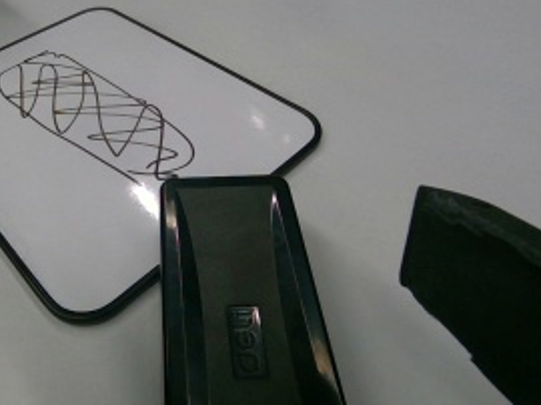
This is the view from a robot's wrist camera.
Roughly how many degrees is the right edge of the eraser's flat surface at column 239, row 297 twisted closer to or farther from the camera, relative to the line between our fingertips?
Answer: closer to the camera by 4°
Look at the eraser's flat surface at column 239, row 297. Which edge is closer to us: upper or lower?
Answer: the lower edge
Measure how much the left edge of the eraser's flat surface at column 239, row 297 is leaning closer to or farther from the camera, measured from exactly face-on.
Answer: closer to the camera by 7°
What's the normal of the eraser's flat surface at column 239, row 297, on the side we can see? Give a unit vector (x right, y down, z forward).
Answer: [0.15, -0.60, -0.79]
